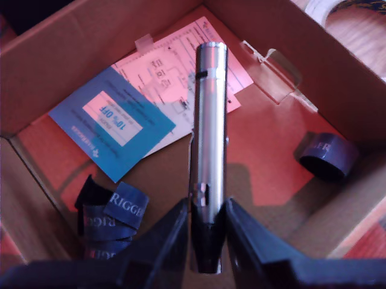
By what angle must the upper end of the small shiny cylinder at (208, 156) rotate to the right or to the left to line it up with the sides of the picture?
turn it 2 degrees to the left
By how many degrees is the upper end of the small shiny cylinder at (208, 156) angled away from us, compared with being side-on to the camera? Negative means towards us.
11
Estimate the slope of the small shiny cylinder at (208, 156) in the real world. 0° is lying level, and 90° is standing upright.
5 degrees
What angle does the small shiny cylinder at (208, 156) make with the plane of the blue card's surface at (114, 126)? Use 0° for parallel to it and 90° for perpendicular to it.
7 degrees
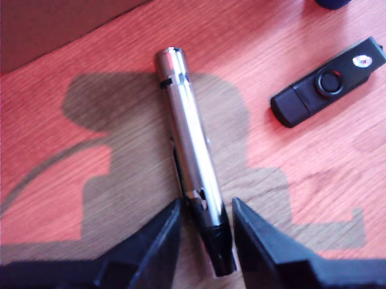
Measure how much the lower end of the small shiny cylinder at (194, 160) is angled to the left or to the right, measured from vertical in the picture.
14 degrees to the right
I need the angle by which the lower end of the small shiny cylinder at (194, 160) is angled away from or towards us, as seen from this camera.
6 degrees towards us
